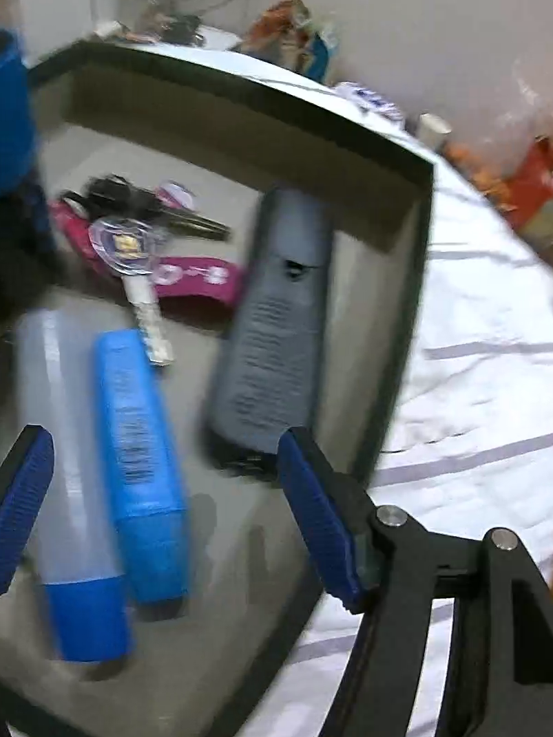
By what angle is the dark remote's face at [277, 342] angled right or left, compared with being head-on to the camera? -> right by 20 degrees
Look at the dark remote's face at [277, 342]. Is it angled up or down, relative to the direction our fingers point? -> up
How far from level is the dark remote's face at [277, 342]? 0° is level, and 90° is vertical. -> 3 degrees
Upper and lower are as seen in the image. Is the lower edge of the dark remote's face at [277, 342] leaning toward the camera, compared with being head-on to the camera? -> yes
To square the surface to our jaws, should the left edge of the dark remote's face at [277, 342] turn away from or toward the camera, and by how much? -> turn it away from the camera by 4 degrees
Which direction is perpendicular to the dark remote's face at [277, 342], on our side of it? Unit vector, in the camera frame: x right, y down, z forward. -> x=0.31, y=-0.37, z=-0.88
